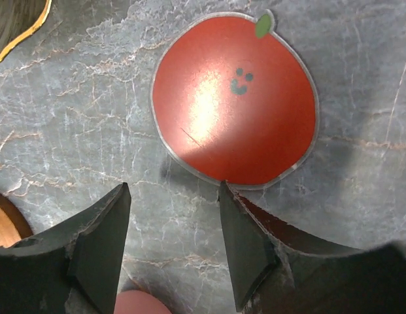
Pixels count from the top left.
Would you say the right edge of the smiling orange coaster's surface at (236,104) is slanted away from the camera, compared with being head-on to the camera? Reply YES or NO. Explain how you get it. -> Normal (right, down, forward): (-0.36, 0.22, -0.91)
Result: NO
